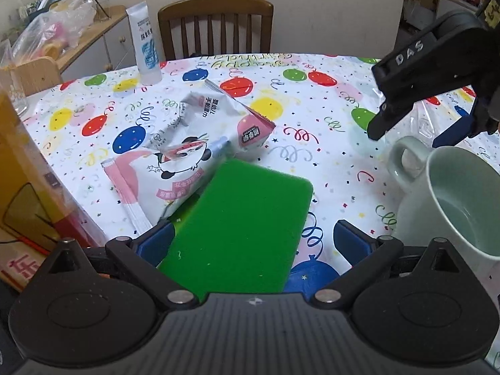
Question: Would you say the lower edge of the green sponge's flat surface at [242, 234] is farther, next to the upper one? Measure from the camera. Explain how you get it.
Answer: Normal (right, down, forward): (0.01, -0.62, -0.79)
Result: No

